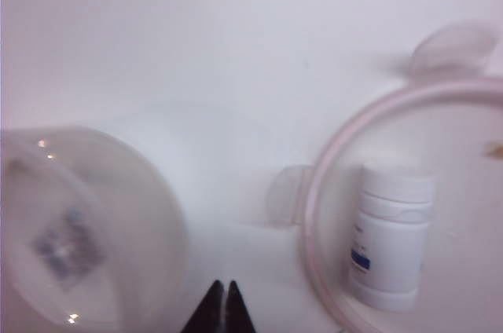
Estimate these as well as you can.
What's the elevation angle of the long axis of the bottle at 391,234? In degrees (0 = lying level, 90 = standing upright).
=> 0°
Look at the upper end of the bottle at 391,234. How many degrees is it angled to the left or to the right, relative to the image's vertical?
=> Right by 7°
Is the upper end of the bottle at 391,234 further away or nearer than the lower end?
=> Nearer
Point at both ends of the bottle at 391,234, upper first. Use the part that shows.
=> 399,165 and 382,310
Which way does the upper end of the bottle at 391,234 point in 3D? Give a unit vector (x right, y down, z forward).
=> [0.04, -0.97, -0.25]
